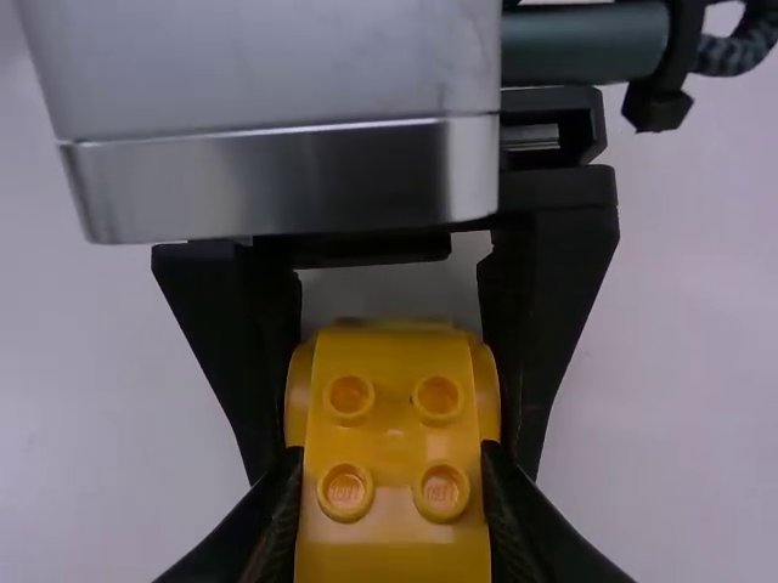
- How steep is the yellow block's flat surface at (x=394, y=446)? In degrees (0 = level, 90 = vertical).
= 5°
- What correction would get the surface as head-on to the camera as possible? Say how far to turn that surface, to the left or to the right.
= turn it left by 2°
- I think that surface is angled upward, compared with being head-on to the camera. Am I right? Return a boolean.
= true
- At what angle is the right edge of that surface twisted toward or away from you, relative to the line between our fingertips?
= away by 2°
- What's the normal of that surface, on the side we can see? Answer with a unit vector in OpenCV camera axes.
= (0.02, -0.59, -0.81)
